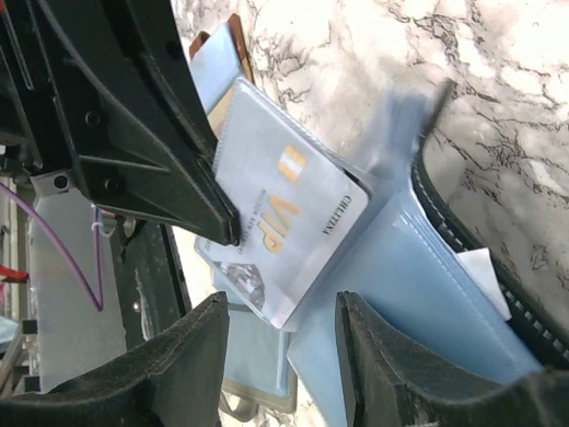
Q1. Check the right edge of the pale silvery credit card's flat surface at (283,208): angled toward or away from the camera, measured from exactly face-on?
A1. Toward the camera

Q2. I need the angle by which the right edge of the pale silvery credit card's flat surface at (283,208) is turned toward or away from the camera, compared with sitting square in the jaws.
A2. 37 degrees toward the camera

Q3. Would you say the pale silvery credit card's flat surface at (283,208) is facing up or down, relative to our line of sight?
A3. Down

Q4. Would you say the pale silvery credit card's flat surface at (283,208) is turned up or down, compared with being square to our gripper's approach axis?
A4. Up

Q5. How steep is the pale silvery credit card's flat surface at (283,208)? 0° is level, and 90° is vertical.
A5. 33 degrees

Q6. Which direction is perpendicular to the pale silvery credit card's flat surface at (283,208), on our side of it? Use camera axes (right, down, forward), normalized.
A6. [-0.63, 0.40, -0.67]

